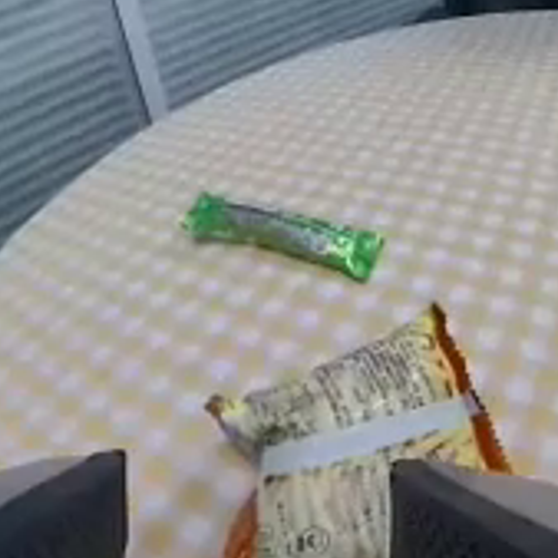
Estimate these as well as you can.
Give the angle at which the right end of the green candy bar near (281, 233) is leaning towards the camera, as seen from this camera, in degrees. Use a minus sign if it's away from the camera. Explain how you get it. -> Ends: right (379, 255); left (185, 211)
Axis, left to right (right, down, forward): (0.91, 0.24, -0.34)
Result: 22
